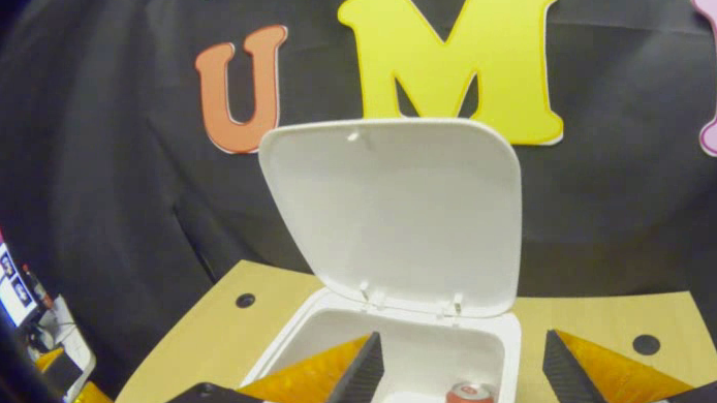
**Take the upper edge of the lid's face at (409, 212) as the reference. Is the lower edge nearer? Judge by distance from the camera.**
No.

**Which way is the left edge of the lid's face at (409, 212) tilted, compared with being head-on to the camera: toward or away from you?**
Away from me.

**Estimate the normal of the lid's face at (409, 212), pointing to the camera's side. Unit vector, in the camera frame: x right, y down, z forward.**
(-0.41, 0.56, -0.72)

